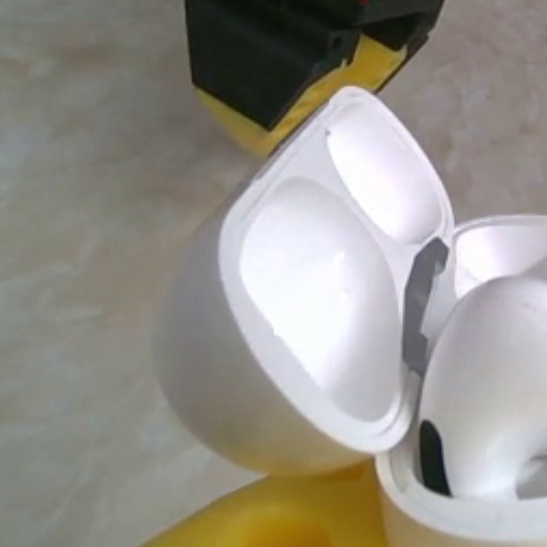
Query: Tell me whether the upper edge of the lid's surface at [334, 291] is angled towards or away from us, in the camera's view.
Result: away from us
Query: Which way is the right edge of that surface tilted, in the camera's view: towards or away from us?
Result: away from us
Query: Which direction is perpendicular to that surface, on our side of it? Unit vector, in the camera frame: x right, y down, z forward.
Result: x=0.68, y=-0.55, z=-0.49
